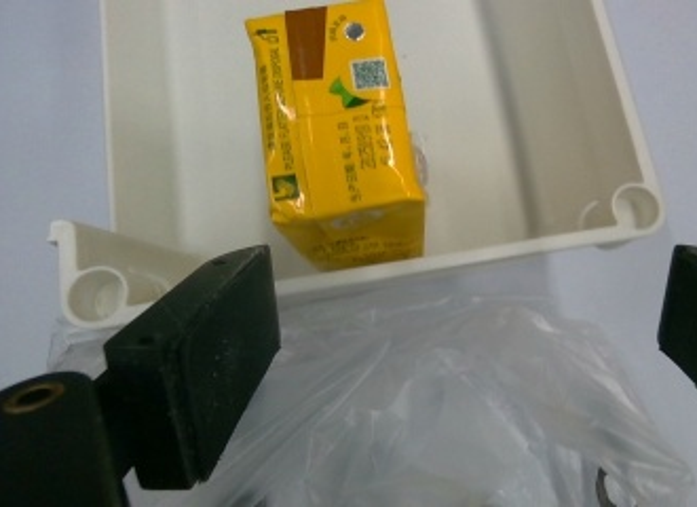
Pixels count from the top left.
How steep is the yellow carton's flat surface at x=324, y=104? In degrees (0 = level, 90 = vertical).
3 degrees
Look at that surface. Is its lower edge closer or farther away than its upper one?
Closer
